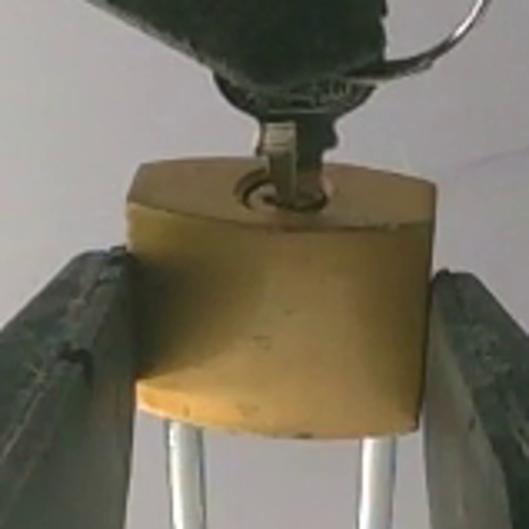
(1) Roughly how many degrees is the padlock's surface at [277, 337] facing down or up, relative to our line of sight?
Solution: 25° down
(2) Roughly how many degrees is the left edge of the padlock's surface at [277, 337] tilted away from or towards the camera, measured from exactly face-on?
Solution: 5° away
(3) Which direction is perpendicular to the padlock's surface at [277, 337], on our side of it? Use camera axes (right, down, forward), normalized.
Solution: x=-0.09, y=0.38, z=-0.92
